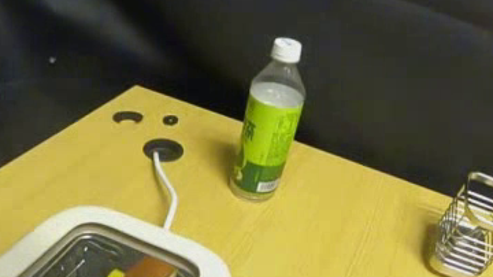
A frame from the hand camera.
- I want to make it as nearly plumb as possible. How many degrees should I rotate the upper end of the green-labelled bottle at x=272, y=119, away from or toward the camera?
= Turn it toward the camera by 9 deg.
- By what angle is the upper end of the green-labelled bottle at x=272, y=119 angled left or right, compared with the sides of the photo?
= Right by 12 deg.
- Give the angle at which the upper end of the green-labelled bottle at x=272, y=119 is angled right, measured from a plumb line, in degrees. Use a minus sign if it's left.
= -1
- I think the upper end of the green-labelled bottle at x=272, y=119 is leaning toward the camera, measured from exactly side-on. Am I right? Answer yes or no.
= Yes.
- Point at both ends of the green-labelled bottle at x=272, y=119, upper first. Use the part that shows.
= x=287, y=38 and x=252, y=199
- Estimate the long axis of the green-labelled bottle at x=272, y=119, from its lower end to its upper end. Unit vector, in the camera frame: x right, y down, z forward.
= (0.17, -0.90, -0.40)
